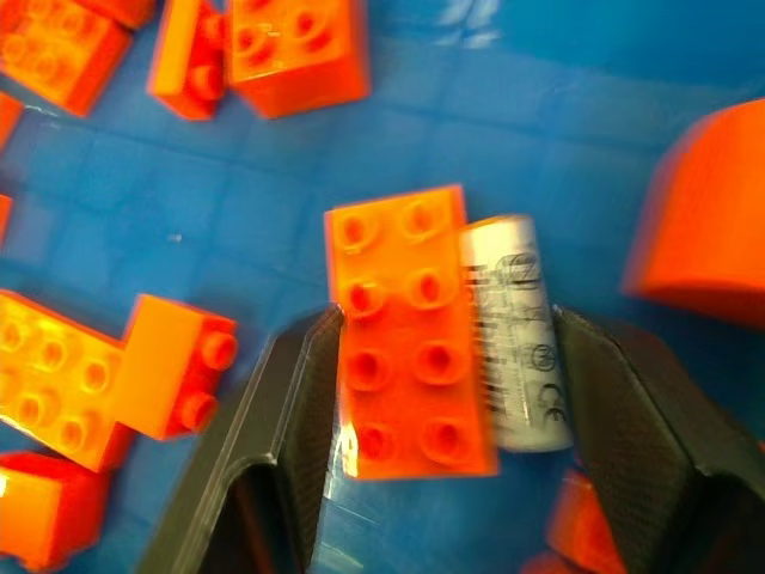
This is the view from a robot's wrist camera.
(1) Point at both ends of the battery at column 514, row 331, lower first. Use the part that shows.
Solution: column 535, row 452 and column 493, row 218
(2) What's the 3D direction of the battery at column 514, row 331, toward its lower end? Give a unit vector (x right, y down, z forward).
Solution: x=0.13, y=0.97, z=-0.19
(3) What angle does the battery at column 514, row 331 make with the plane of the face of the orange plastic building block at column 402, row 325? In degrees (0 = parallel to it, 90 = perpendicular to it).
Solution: 1°
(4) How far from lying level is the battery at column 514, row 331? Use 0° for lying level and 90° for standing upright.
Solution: 1°
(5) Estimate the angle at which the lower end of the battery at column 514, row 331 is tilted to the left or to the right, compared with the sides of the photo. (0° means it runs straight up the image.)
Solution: right by 10°
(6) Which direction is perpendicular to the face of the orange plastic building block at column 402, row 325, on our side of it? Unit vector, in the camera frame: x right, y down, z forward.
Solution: x=-0.25, y=-0.18, z=-0.95
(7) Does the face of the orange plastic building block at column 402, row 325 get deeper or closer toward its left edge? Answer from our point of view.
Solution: deeper
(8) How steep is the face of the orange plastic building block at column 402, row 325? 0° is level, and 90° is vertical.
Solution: 1°
